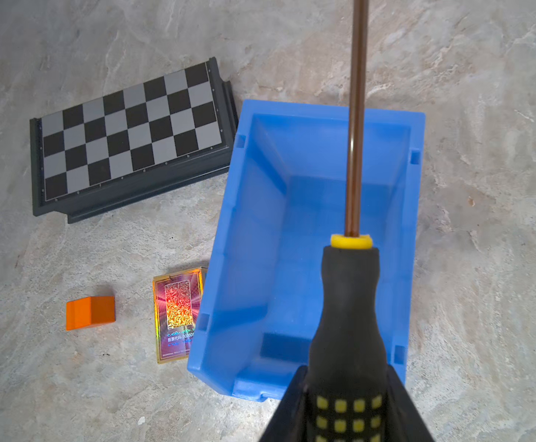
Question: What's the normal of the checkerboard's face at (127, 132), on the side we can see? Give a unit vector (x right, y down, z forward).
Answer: [-0.36, -0.22, -0.91]

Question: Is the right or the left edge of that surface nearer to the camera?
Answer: Right.

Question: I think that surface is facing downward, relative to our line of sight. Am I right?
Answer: Nope.

